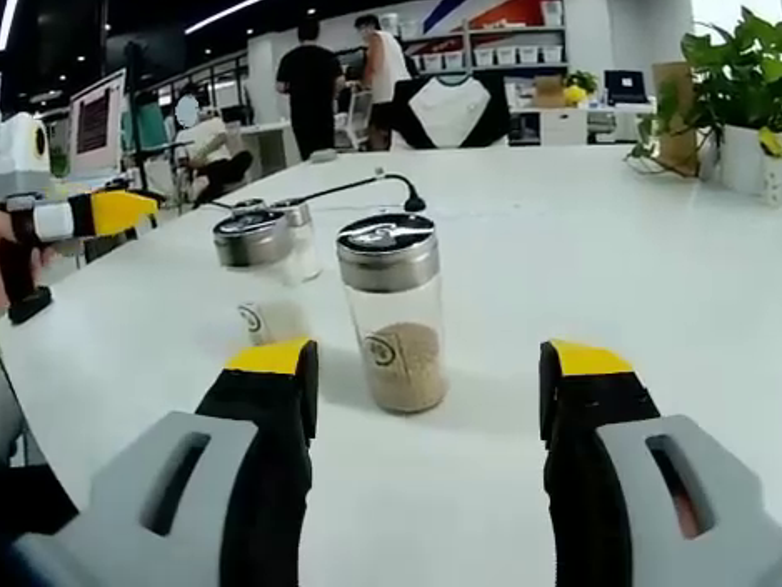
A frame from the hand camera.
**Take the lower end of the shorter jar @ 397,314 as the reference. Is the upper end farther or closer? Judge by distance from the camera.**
closer

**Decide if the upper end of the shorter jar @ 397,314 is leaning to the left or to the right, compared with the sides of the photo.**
left

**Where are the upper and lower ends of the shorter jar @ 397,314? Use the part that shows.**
381,215 and 415,411

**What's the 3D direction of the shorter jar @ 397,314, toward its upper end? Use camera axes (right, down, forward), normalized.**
x=-0.14, y=-0.86, z=-0.49

